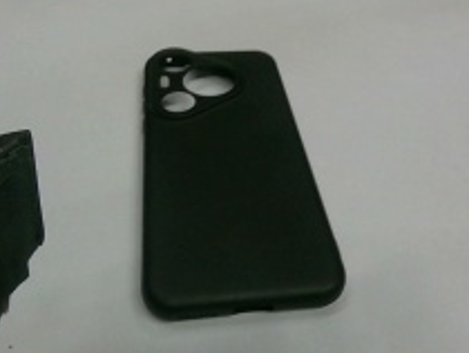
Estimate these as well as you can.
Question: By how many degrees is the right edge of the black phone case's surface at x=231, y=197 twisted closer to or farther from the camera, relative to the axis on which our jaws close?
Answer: 3° farther

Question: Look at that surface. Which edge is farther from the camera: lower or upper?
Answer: Upper

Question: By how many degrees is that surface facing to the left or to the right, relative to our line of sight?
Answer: 4° right

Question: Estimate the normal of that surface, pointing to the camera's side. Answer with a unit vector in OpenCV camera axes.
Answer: (0.05, -0.67, -0.74)

